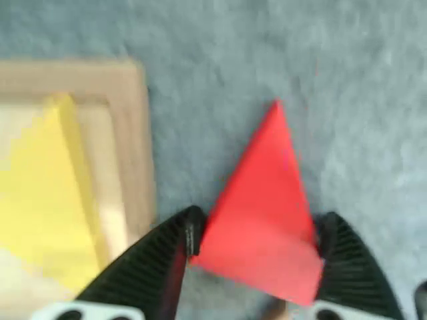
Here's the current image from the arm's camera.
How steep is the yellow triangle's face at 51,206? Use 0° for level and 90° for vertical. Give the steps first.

Normal (right, down, forward): (-0.04, 0.45, -0.89)
Up: (-0.04, 0.44, -0.89)
Result: 0°

